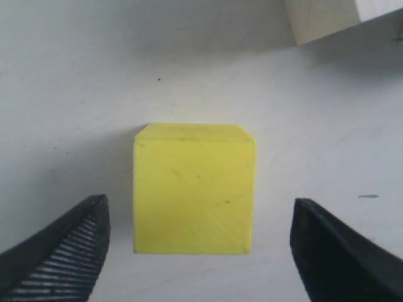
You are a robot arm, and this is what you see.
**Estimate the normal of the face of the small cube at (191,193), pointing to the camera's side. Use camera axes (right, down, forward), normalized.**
[0.03, 0.13, -0.99]

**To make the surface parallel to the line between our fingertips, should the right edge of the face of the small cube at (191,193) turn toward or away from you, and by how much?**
turn it toward me by 1°

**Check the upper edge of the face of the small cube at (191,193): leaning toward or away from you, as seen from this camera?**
toward me

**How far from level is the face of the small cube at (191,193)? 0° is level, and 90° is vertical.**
3°

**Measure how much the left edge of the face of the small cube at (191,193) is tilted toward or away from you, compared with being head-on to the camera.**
0°

